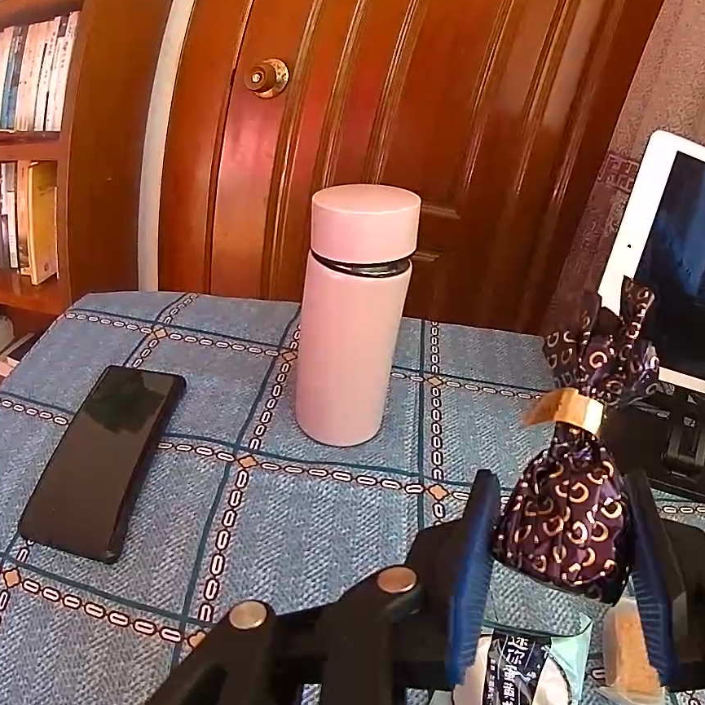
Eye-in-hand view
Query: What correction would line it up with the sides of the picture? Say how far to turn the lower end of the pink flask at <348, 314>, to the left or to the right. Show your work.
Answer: Ends: lower <339, 448>; upper <368, 182>
Result: Turn it right by 6 degrees.
